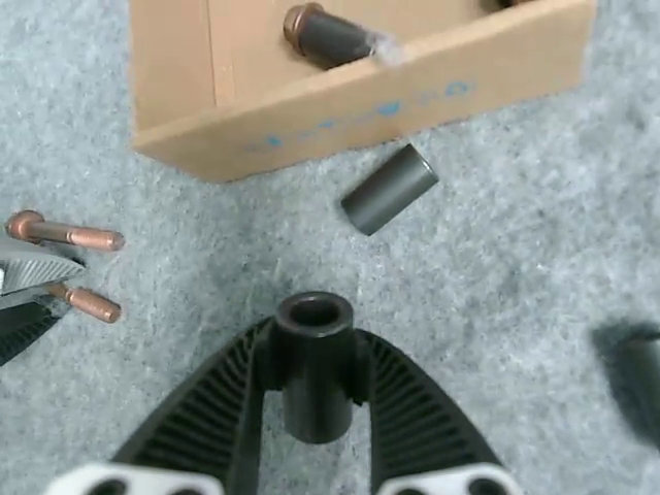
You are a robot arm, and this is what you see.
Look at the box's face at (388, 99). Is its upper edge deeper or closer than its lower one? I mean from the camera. closer
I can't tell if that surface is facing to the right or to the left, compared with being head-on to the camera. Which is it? right
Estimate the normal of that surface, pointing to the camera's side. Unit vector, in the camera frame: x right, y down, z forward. x=0.10, y=0.98, z=-0.18
